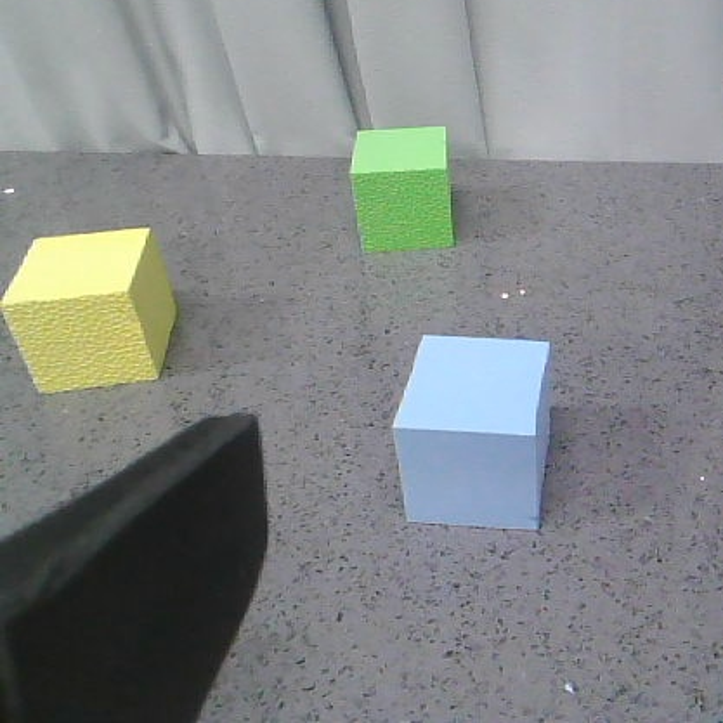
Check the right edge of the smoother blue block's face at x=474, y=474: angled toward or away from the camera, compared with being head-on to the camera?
Toward
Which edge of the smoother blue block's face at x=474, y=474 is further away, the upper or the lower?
Lower
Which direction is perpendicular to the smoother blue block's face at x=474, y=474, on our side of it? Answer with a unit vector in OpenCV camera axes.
[-0.26, 0.66, -0.70]
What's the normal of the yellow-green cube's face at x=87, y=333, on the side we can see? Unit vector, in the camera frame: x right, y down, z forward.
[0.05, 0.65, -0.76]
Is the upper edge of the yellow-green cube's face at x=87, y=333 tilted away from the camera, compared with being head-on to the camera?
No
